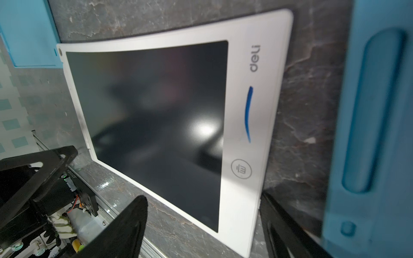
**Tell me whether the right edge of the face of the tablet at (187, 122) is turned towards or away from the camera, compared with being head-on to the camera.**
towards

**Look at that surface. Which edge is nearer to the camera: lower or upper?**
upper

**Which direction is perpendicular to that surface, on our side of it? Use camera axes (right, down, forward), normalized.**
x=-0.49, y=0.33, z=-0.81

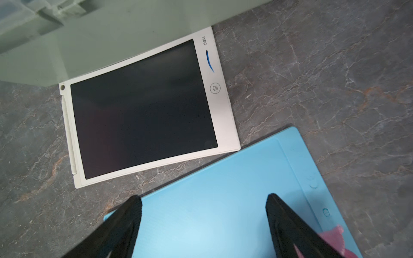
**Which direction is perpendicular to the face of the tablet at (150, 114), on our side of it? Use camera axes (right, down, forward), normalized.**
x=-0.16, y=-0.03, z=-0.99

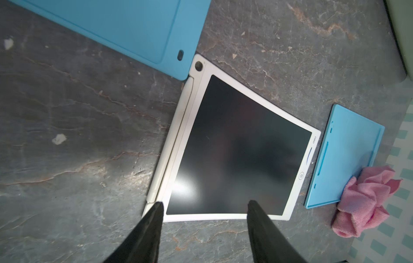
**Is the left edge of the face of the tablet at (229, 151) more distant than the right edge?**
no

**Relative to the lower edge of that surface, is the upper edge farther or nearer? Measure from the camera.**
nearer

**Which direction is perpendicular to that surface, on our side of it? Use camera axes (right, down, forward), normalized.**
x=0.44, y=0.21, z=-0.87

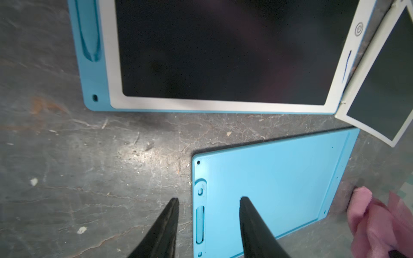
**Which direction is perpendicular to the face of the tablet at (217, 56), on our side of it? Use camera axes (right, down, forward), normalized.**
x=0.32, y=0.35, z=-0.88

